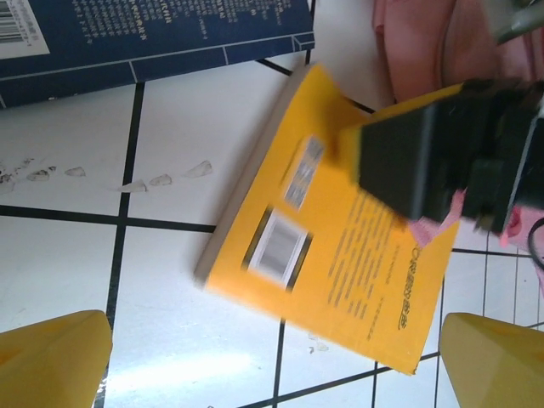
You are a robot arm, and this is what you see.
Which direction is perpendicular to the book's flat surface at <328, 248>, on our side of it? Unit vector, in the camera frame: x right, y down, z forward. (0.58, 0.01, -0.82)
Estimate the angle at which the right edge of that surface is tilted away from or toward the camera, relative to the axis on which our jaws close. 35 degrees away.
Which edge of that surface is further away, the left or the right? Right.
